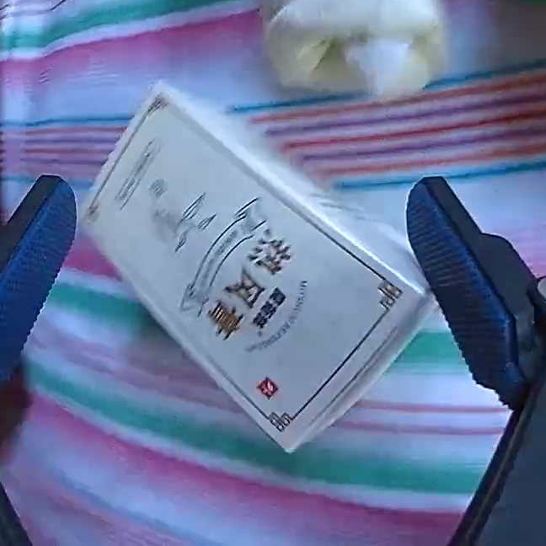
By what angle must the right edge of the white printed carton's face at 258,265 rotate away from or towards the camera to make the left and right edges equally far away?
Turn it 30 deg away from the camera.
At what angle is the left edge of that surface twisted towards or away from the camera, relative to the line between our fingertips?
32 deg away.
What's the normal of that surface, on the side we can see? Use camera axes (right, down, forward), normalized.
[-0.48, 0.02, -0.88]
